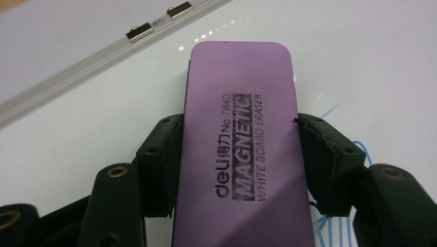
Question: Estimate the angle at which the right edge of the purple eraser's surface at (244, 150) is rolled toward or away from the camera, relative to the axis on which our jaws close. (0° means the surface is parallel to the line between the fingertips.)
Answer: 1° toward the camera

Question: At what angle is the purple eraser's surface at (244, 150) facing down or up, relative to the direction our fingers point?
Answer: 40° up

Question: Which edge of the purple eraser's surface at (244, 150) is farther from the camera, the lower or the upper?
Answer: The upper edge

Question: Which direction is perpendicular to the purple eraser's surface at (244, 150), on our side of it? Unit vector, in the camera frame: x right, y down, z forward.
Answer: x=-0.02, y=-0.38, z=-0.92

